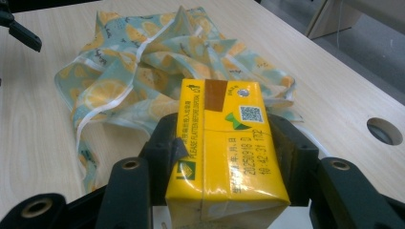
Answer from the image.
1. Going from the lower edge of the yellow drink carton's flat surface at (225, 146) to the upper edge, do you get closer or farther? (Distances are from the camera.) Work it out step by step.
Normal (right, down, forward): [0.04, -0.64, -0.77]
Result: farther
